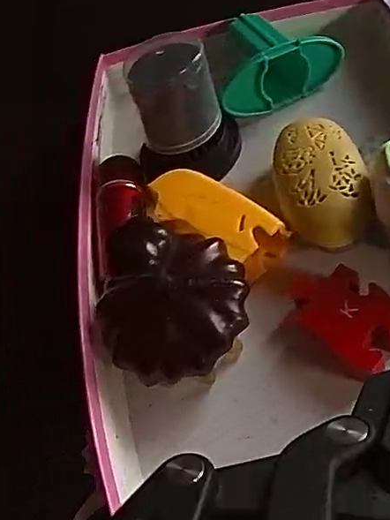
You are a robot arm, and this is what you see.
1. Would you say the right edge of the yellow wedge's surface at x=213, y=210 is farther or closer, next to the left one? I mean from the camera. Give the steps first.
Normal (right, down, forward): (-0.23, -0.48, -0.85)
Result: Closer.
